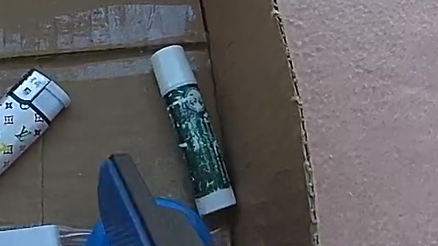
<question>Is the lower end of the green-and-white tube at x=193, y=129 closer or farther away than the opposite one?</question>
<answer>closer</answer>
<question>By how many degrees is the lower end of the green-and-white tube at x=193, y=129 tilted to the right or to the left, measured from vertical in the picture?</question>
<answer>19° to the right</answer>
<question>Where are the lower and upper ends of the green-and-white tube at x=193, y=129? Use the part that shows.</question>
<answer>x=219, y=212 and x=163, y=47</answer>
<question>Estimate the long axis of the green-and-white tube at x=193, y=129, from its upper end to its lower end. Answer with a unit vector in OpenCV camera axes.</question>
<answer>(0.35, 0.91, -0.20)</answer>
